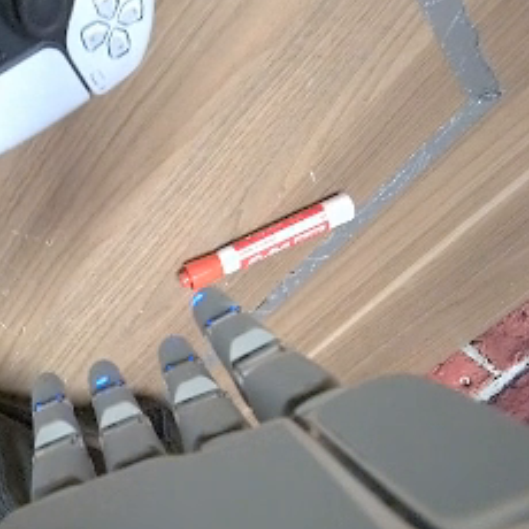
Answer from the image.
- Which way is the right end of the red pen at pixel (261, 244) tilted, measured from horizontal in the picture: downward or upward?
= Up
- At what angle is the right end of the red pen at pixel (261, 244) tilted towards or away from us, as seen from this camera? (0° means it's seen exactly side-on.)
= Away by 17°
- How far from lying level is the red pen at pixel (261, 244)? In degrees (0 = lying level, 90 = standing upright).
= 1°
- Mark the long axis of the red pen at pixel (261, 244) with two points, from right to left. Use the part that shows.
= (352, 201) and (180, 282)
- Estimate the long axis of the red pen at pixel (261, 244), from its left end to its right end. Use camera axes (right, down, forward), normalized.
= [0.88, -0.38, 0.28]
